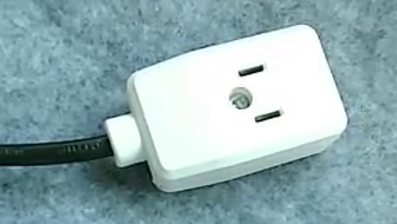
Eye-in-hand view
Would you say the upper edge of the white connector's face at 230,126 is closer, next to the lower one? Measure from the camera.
no
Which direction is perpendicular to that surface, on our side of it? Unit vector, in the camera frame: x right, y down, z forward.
[0.05, -0.36, -0.93]
